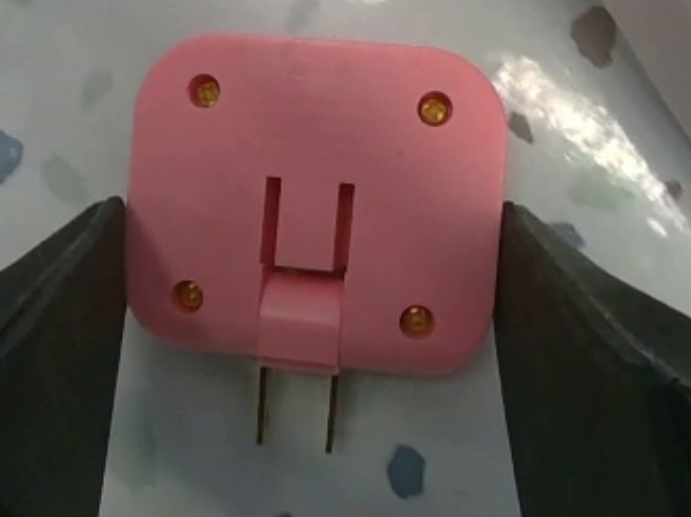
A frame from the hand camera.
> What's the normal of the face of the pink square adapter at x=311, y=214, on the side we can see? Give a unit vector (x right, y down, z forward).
(-0.10, 0.12, -0.99)
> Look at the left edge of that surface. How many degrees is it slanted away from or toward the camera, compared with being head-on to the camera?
Away from the camera by 8°
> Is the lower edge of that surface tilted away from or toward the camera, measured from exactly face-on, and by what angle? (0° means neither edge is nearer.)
Away from the camera by 4°
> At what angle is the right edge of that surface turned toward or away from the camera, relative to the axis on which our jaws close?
Toward the camera by 7°
